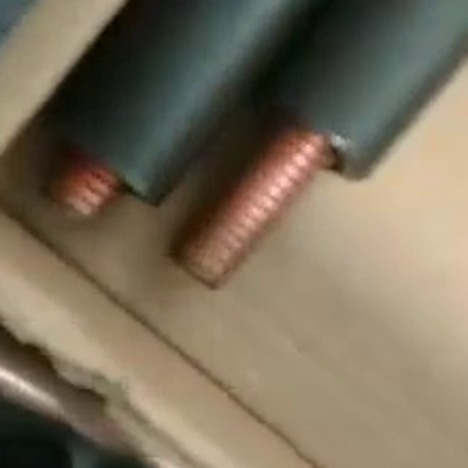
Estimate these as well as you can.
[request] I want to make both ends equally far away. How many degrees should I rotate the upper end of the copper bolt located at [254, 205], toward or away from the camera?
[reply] Turn it 2 degrees away from the camera
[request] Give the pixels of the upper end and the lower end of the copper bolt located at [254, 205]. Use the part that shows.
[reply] [318, 130] and [194, 275]
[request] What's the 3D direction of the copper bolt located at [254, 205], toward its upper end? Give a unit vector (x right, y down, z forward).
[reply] [0.63, -0.77, -0.07]
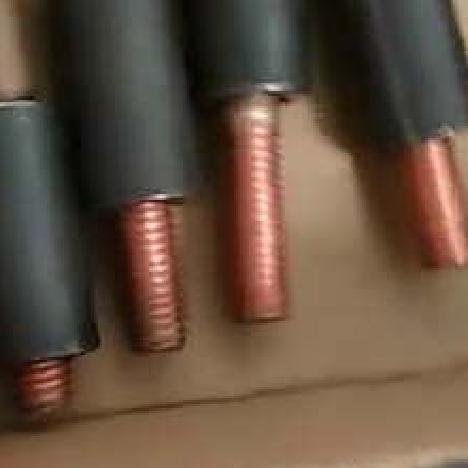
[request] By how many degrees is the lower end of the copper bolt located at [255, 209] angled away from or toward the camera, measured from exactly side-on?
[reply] 1 degree toward
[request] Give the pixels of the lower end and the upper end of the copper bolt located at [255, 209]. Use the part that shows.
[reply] [258, 321] and [253, 93]
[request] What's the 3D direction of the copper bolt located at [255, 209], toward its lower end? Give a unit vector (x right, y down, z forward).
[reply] [0.04, 1.00, 0.00]
